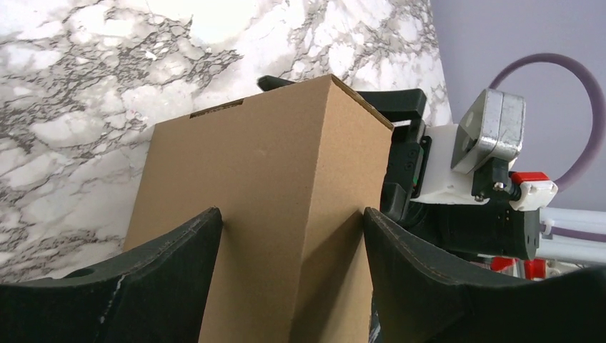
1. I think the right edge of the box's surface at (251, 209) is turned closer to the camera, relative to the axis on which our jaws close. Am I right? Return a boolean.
true
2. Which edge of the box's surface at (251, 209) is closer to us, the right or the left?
right
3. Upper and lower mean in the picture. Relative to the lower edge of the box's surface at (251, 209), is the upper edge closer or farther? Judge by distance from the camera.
farther
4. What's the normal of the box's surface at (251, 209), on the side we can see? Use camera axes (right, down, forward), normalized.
x=-0.66, y=-0.24, z=-0.71
